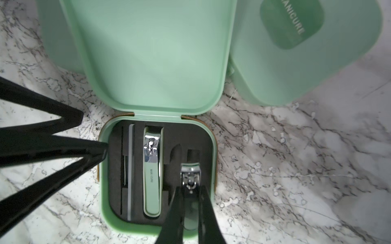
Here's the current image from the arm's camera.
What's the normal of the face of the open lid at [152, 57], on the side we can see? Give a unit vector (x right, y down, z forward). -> x=-0.02, y=0.51, z=-0.86
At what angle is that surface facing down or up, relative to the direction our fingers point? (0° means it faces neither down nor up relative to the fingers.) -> 3° down
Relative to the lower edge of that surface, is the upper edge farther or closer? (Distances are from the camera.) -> closer
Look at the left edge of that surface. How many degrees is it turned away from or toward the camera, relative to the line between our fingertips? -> 2° away from the camera
